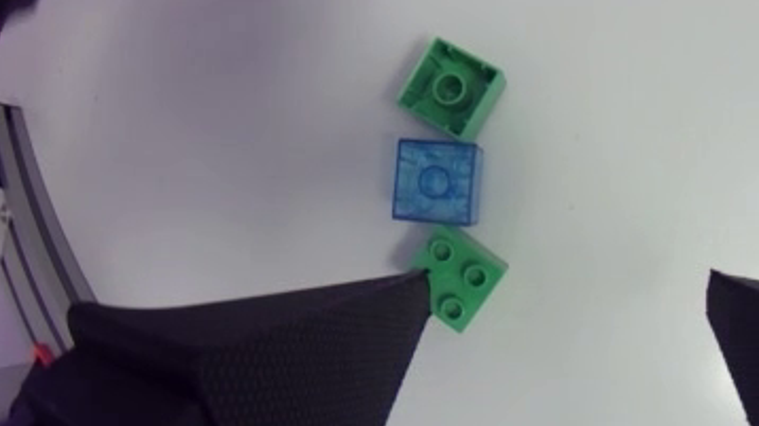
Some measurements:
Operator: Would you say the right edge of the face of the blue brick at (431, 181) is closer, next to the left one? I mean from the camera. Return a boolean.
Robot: true
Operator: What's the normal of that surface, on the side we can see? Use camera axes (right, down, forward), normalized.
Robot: x=-0.43, y=0.03, z=-0.90
